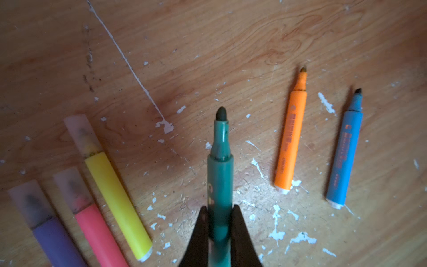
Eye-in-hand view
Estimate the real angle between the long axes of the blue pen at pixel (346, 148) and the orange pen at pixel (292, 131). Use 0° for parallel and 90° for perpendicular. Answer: 3 degrees
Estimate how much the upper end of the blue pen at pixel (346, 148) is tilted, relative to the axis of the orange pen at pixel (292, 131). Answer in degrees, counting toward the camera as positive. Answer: -3
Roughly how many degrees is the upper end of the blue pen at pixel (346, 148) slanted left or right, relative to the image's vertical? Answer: 12 degrees right
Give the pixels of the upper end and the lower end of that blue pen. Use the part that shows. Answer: (359, 88) and (333, 207)
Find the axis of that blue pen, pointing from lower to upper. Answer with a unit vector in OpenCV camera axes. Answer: [0.25, -0.97, -0.02]
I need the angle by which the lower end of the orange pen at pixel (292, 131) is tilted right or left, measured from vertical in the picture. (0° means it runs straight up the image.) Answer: 10 degrees left
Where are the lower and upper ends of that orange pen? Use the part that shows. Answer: (281, 193) and (304, 66)
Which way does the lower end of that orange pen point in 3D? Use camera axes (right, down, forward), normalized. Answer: [-0.19, 0.98, 0.03]
